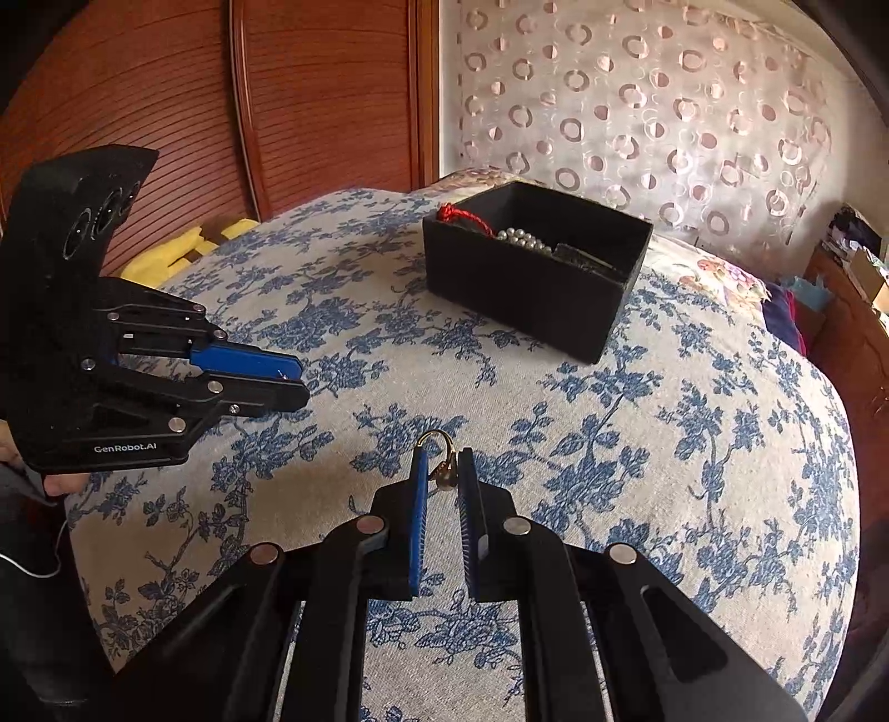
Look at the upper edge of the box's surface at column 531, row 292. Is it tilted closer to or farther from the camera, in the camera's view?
closer

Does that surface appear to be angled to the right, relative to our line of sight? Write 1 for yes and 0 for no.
0

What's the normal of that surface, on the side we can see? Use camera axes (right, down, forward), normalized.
[-0.60, 0.58, -0.54]

